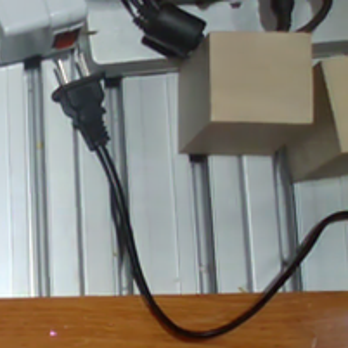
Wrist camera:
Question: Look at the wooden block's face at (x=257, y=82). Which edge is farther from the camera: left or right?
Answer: right

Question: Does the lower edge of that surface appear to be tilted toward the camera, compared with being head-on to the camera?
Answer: yes

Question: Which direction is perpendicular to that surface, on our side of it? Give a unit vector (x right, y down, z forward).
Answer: (0.30, -0.26, -0.92)

